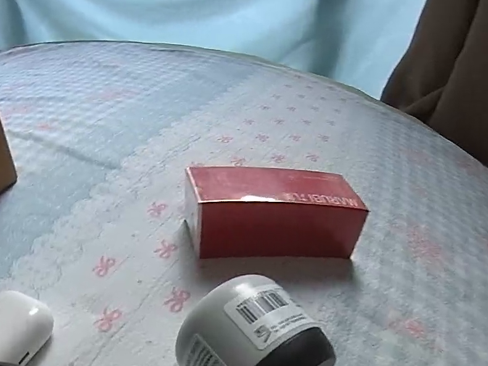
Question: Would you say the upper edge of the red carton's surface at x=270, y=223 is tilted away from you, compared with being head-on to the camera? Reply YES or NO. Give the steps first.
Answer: Normal (right, down, forward): [0.27, 0.47, -0.84]
Result: NO

